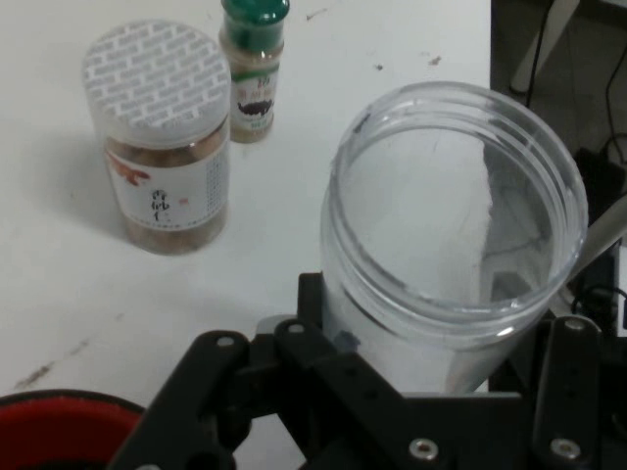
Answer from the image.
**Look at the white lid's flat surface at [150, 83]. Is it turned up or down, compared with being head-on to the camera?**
Up

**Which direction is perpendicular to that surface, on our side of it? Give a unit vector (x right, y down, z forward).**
x=0.15, y=-0.48, z=-0.87

